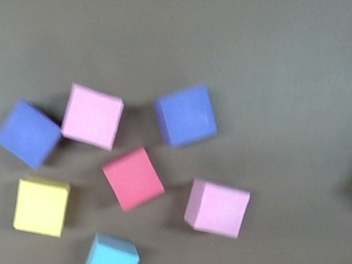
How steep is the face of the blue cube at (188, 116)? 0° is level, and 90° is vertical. 0 degrees.
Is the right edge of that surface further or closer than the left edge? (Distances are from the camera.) Further.
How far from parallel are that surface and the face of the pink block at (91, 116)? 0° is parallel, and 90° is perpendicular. 1 degree.
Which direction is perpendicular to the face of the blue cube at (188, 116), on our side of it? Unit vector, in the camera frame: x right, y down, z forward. (0.20, 0.00, -0.98)
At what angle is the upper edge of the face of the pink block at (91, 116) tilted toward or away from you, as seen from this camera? Away by 2 degrees.
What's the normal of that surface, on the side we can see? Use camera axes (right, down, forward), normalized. (0.22, 0.01, -0.98)
